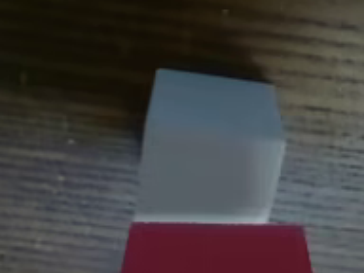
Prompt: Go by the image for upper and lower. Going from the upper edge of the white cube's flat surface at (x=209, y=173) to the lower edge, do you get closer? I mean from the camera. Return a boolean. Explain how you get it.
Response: Normal (right, down, forward): (-0.09, 0.41, -0.91)
Result: false

